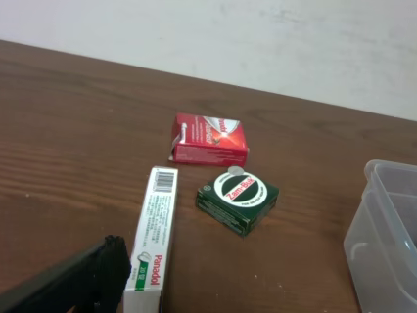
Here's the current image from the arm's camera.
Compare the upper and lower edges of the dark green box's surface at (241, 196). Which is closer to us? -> lower
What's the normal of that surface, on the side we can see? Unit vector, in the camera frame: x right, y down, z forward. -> x=0.11, y=-0.76, z=-0.64
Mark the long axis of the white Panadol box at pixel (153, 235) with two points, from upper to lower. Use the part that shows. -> (164, 167) and (140, 312)
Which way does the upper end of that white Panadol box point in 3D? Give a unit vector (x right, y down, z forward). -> x=-0.01, y=-0.59, z=0.81
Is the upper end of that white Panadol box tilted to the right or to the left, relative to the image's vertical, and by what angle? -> 9 degrees right
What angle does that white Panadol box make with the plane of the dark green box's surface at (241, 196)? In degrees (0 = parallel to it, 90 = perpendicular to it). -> 4 degrees
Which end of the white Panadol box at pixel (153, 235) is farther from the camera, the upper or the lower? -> upper
